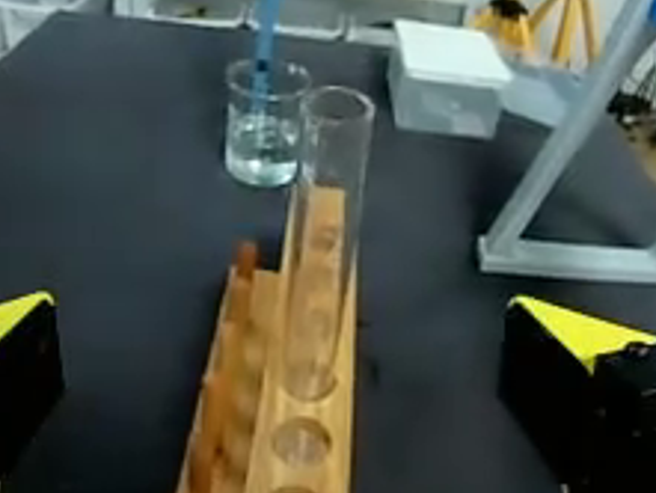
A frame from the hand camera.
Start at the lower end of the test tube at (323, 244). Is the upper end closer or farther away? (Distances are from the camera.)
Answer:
closer
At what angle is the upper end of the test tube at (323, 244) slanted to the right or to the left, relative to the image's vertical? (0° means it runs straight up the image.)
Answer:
to the right by 8°
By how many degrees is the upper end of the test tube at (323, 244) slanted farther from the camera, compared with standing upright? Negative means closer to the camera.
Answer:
0
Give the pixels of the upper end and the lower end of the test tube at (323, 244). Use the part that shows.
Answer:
(342, 87) and (301, 399)
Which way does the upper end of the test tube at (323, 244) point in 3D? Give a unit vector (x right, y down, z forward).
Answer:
x=0.10, y=-0.76, z=-0.64
